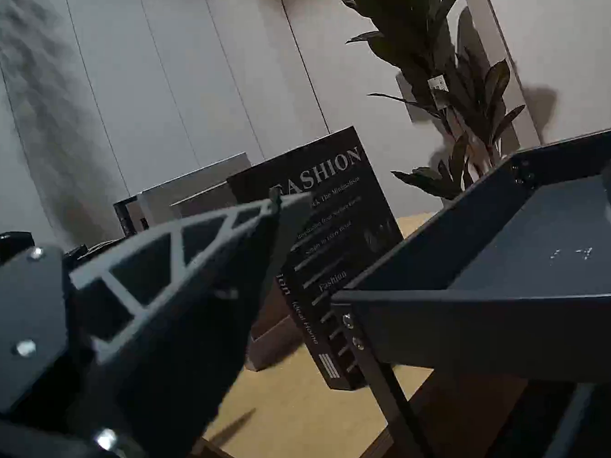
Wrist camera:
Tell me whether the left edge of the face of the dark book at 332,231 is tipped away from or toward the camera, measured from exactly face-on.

Toward.

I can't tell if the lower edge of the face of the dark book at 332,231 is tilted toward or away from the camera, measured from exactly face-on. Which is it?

Toward.

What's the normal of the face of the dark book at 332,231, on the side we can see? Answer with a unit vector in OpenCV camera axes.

(0.58, -0.14, -0.80)

